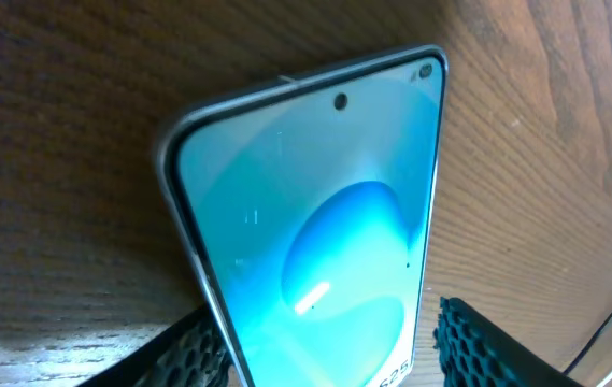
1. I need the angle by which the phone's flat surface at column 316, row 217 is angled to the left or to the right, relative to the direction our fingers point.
36° to the right.
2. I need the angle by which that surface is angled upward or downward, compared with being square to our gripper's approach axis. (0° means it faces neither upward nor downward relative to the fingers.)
5° downward.
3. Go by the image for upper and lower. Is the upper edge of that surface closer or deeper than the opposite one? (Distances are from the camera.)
Closer.
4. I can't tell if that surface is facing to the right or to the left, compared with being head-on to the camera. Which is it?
To the right.
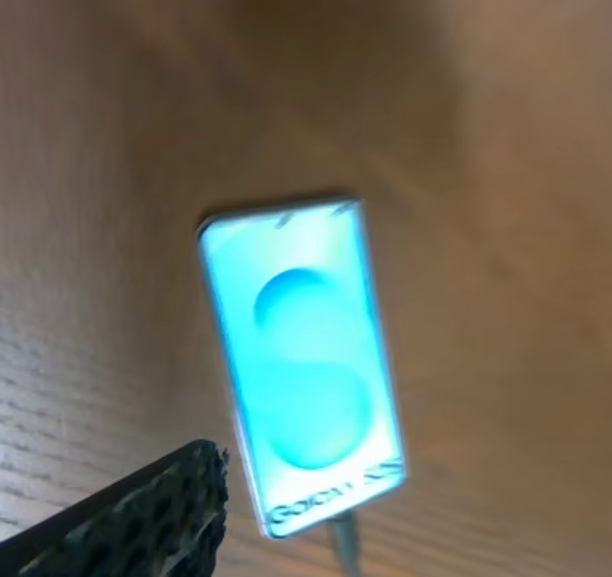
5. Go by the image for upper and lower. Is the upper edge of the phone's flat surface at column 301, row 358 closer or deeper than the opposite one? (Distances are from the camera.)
Closer.
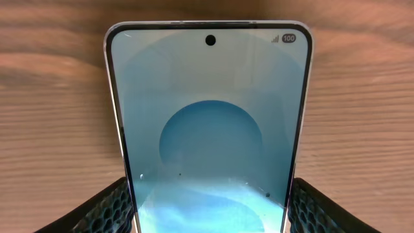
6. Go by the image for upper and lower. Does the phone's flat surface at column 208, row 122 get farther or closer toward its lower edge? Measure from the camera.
Farther.
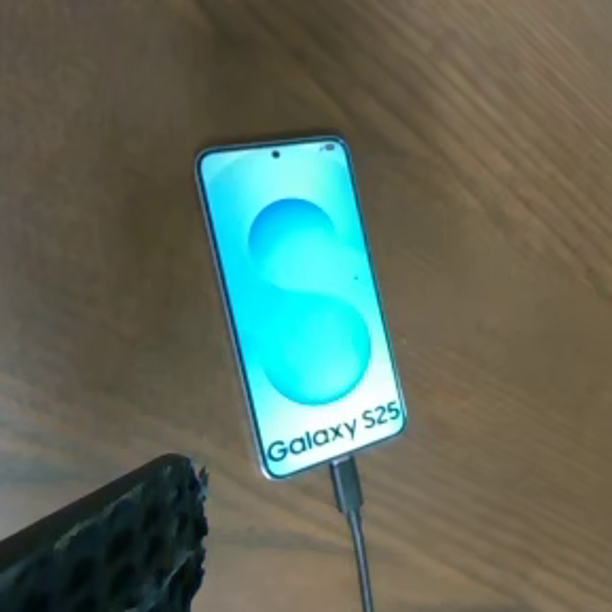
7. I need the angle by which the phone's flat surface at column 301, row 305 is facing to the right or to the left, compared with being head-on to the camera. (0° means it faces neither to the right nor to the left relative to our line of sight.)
17° to the right.
